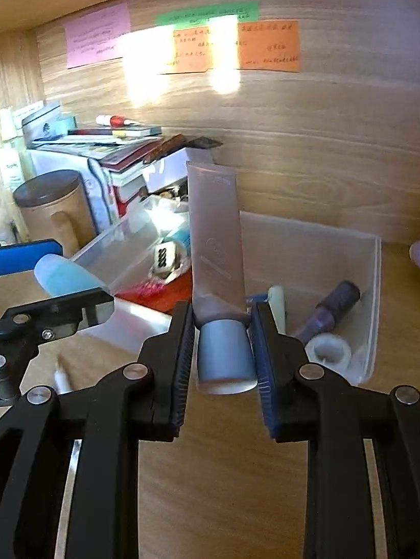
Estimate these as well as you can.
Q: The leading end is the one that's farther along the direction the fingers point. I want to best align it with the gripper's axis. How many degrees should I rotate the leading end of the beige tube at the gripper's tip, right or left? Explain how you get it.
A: Ends: upper x=210, y=160; lower x=228, y=393
Axis, lower to upper (right, down, forward): x=-0.05, y=-0.80, z=0.59
Fingers: x=0.03, y=-0.39, z=0.92
Result: turn it right by 4°
